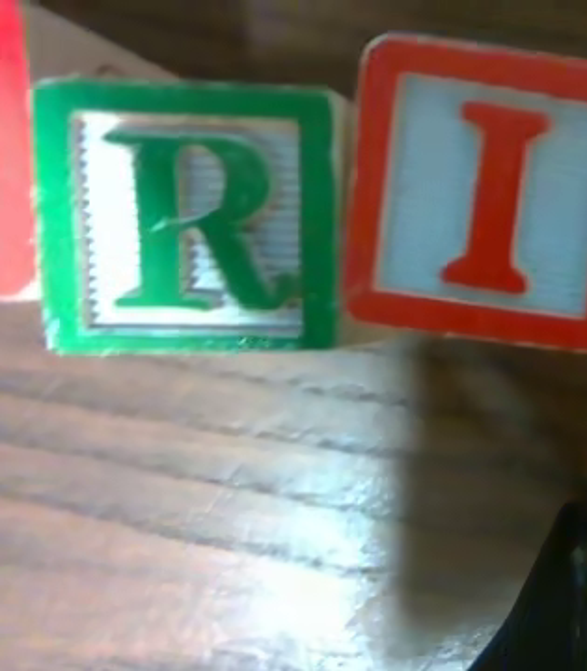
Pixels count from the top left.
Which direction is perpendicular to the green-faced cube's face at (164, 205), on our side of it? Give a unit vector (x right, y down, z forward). x=-0.38, y=0.10, z=-0.92
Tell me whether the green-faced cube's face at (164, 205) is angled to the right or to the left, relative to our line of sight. to the left
